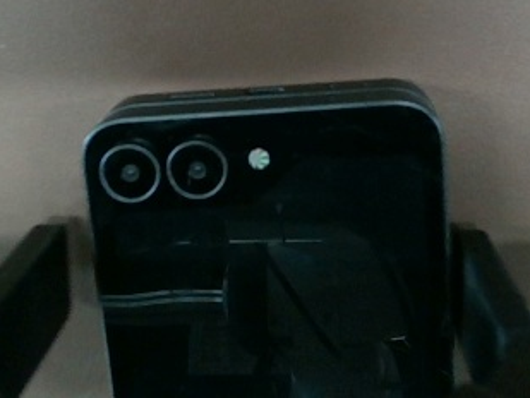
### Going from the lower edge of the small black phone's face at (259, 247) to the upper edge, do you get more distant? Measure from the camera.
nope

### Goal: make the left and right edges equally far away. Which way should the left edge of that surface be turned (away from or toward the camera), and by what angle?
turn it toward the camera by 4 degrees

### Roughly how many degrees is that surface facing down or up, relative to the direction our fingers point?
down by 1 degree

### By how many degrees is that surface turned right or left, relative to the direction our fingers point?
0 degrees

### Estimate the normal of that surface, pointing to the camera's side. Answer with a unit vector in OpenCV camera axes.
[-0.06, 0.40, -0.92]

